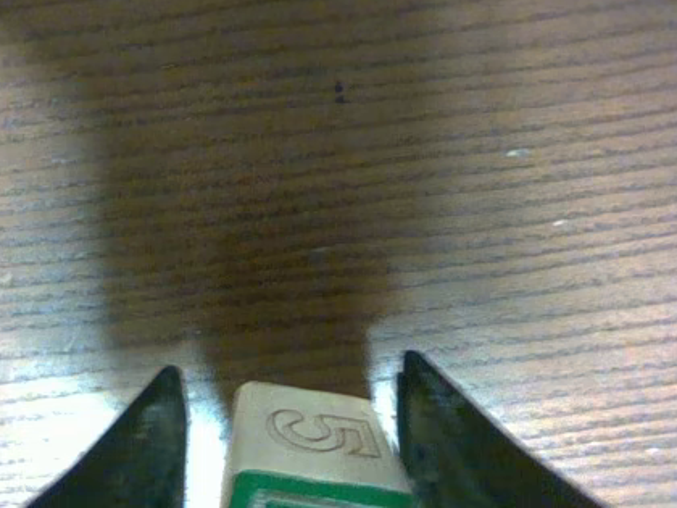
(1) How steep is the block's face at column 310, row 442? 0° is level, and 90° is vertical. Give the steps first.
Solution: Normal (right, down, forward): (0.16, -0.97, -0.18)
Up: (0.14, 0.22, -0.97)
Result: 89°
